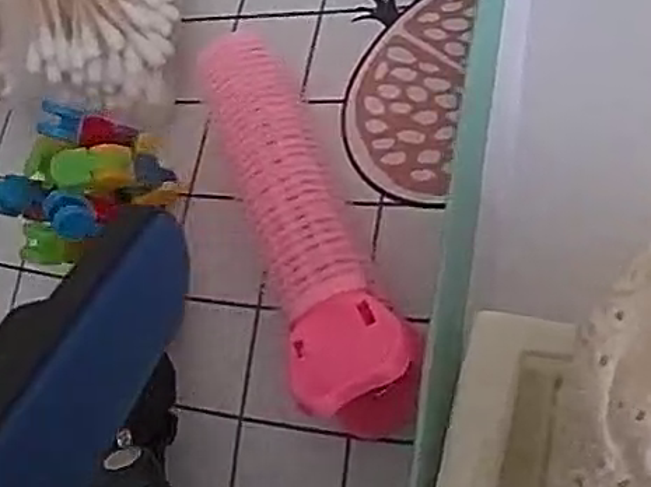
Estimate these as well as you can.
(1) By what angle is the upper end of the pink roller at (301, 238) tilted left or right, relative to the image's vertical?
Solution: 21 degrees left
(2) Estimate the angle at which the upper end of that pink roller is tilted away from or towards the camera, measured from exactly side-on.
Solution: 33 degrees away from the camera
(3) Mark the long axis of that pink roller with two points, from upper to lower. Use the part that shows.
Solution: (230, 33) and (384, 437)
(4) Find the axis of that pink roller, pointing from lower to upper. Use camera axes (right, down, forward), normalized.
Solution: x=-0.31, y=-0.81, z=0.51
